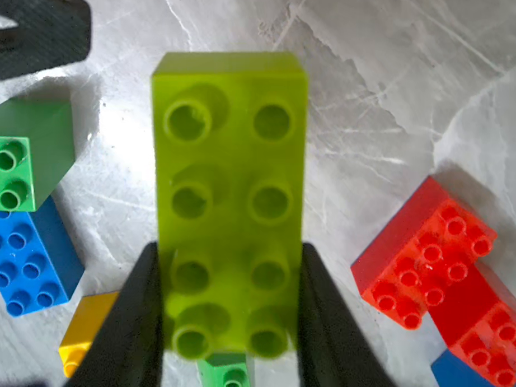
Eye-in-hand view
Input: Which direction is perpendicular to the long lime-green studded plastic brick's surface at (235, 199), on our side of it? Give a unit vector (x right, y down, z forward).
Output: x=0.07, y=0.51, z=-0.86
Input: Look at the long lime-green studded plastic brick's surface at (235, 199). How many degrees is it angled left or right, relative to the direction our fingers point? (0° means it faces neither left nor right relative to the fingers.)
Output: 0°
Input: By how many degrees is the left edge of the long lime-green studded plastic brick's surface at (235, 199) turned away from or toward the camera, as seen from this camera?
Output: toward by 1°
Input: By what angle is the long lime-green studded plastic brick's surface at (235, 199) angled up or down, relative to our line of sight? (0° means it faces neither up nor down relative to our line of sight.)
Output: down by 31°
